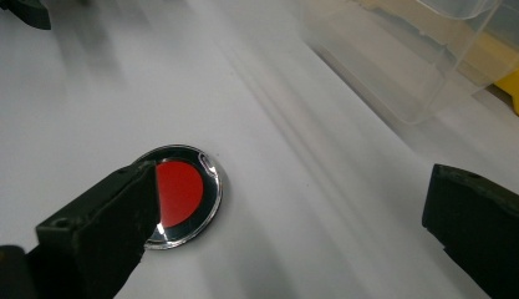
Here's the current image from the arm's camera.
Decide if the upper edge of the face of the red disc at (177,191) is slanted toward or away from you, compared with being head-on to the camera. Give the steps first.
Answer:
Normal (right, down, forward): [-0.07, -0.52, -0.85]
Result: Away from me
